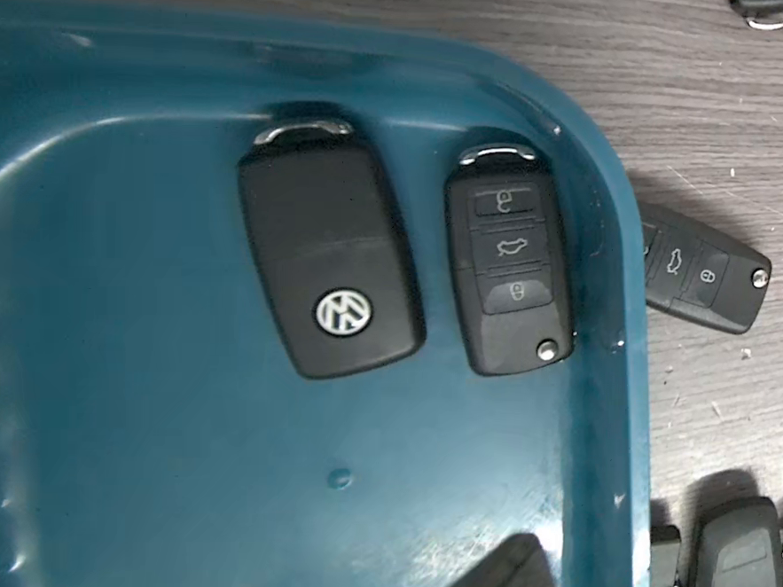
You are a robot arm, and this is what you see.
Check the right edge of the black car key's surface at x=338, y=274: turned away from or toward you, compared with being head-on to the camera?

toward me

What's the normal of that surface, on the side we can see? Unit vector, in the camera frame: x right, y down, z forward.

x=-0.12, y=0.17, z=-0.98

